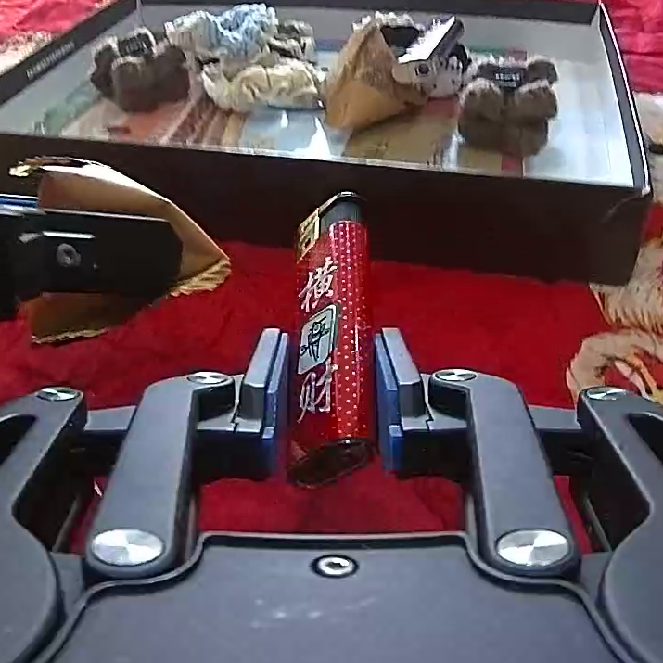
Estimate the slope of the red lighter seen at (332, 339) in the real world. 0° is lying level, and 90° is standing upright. 2°
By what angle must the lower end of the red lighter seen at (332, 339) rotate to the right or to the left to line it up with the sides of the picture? Turn it 1° to the left
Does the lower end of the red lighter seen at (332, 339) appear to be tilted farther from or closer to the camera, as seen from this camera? Closer to the camera
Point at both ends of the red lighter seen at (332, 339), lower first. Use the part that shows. (335, 485) and (329, 193)
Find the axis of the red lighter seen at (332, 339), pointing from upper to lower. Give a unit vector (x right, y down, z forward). [0.01, 0.69, -0.73]
